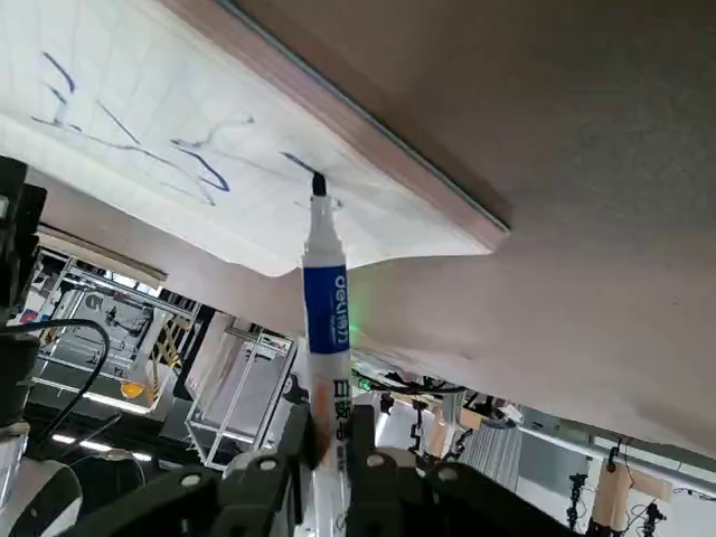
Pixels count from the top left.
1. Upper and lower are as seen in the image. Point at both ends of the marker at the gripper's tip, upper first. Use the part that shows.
[321, 172] and [336, 535]
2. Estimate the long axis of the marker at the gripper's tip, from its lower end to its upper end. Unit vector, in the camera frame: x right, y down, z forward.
[-0.03, -0.99, -0.15]
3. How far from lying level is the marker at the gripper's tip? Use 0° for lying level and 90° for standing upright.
58 degrees
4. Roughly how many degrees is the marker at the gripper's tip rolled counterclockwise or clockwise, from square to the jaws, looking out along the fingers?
counterclockwise by 1 degree
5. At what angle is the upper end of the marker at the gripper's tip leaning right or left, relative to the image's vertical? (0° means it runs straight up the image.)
left by 2 degrees
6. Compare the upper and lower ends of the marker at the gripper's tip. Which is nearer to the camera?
upper
